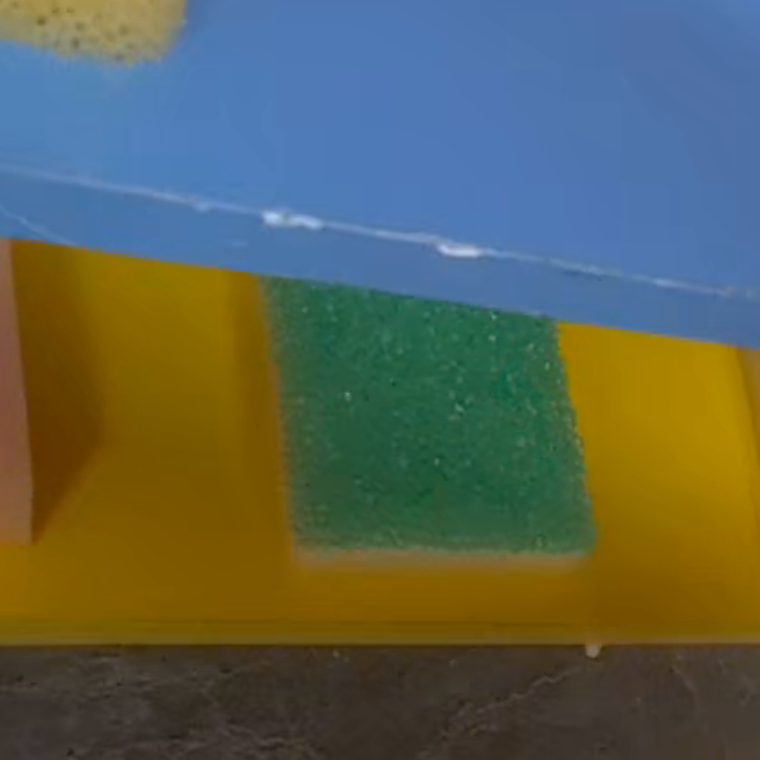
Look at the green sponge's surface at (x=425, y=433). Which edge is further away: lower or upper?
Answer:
Upper.
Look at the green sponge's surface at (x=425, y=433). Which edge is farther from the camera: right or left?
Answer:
Right.
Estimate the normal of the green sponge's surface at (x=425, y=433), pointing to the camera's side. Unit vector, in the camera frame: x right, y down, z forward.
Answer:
x=0.24, y=-0.48, z=-0.85
